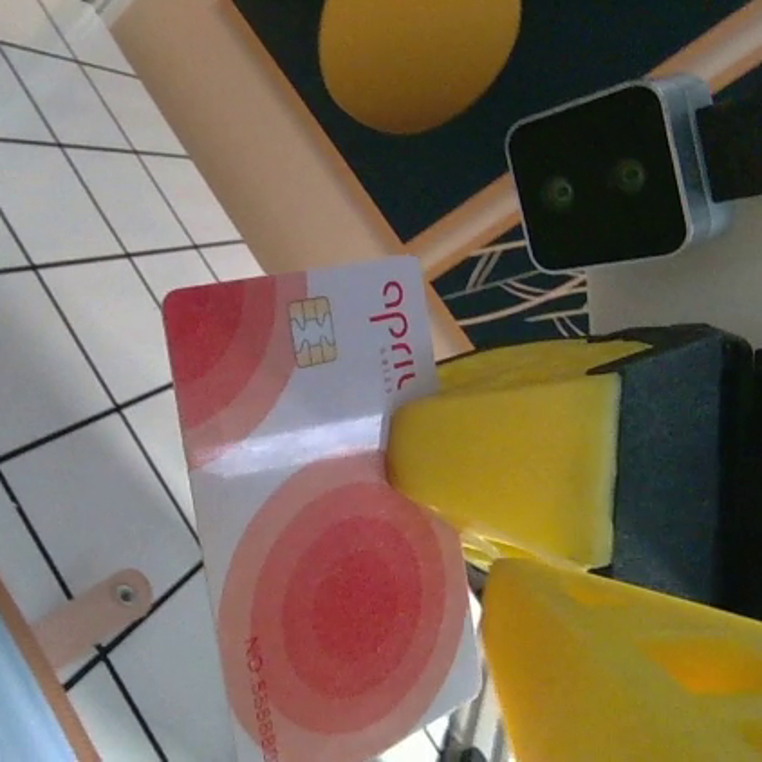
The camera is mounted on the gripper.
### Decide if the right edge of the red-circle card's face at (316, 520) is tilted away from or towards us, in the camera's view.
away

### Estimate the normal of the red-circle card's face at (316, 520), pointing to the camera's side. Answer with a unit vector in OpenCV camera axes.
[0.61, 0.02, -0.79]

